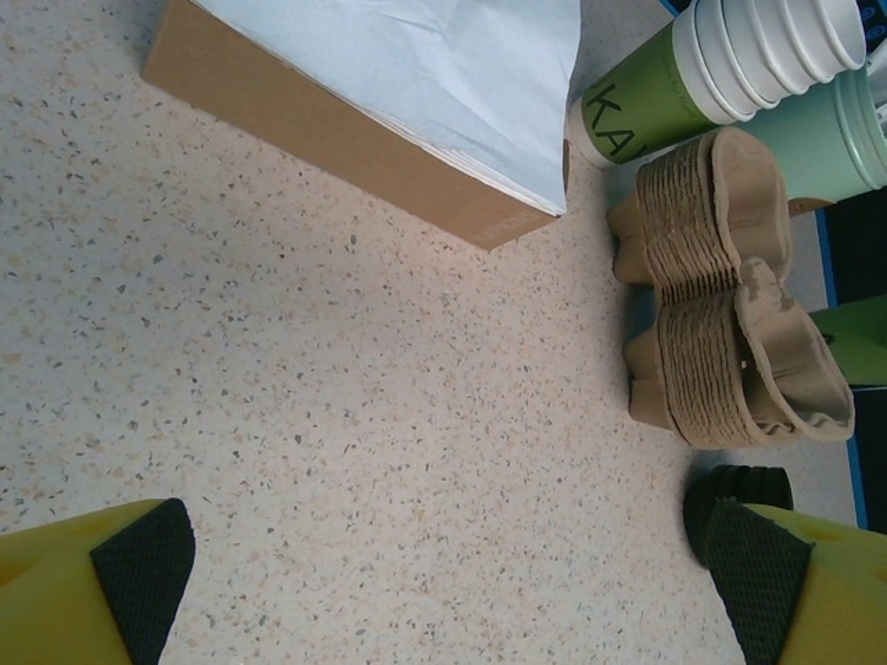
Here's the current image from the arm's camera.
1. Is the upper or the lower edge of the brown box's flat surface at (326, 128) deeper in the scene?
The lower edge
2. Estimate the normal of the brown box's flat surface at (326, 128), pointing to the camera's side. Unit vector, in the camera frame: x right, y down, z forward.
x=-0.14, y=0.95, z=-0.29
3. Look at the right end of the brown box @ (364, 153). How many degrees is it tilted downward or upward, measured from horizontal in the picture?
Downward by 28°
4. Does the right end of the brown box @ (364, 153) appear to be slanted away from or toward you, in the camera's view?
Away from me
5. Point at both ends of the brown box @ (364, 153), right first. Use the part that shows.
(539, 246) and (153, 41)
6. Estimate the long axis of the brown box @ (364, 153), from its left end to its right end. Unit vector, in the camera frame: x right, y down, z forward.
x=0.79, y=0.28, z=0.54
